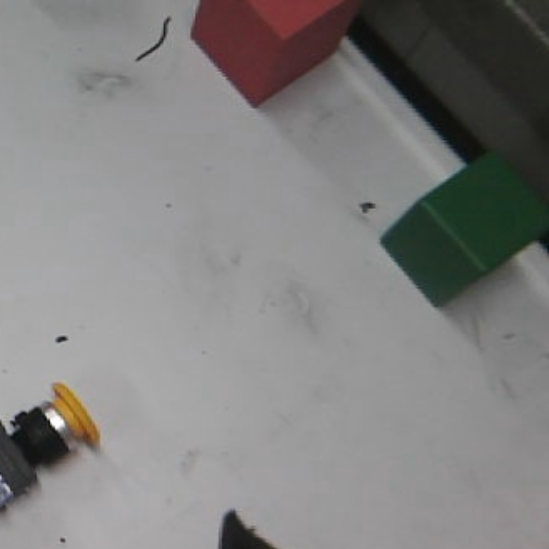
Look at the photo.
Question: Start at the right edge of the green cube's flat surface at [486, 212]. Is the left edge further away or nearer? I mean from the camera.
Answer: Nearer

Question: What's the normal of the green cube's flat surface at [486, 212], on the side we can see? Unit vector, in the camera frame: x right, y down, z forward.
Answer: x=0.22, y=-0.33, z=-0.92

